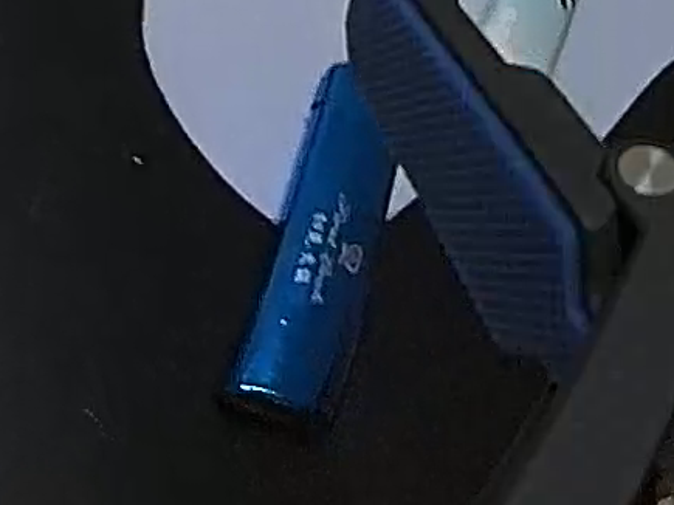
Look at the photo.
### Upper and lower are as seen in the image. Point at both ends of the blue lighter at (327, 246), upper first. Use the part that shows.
(363, 66) and (278, 422)

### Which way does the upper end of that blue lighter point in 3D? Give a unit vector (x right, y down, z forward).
[0.16, -0.90, 0.40]

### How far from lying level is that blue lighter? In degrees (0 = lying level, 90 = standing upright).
1°.

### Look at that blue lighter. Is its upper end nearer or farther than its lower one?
Farther.

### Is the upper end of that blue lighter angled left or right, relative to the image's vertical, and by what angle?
Right by 14°.

